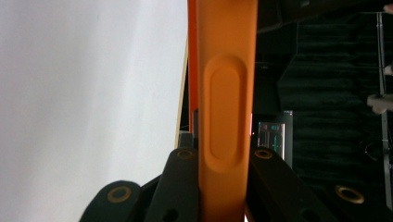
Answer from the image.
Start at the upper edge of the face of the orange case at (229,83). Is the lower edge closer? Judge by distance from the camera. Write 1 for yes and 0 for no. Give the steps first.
Normal (right, down, forward): (-0.01, 0.33, -0.94)
Result: 0
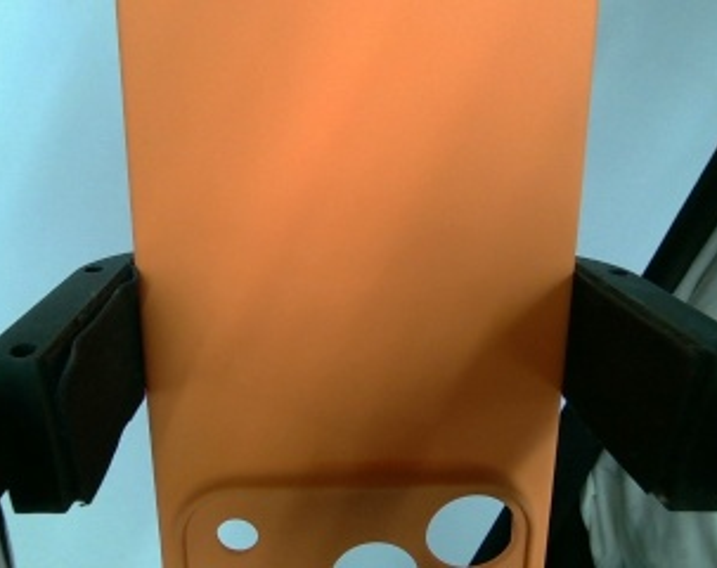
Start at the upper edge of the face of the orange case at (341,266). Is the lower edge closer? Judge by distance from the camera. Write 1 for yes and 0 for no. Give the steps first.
Normal (right, down, forward): (0.09, 0.22, -0.97)
Result: 0
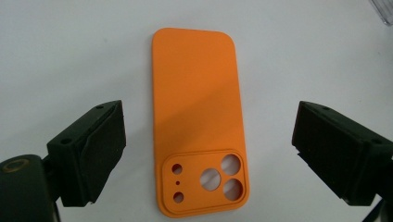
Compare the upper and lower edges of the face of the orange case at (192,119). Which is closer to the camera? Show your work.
Normal (right, down, forward): (0.23, -0.20, -0.95)
Result: Lower
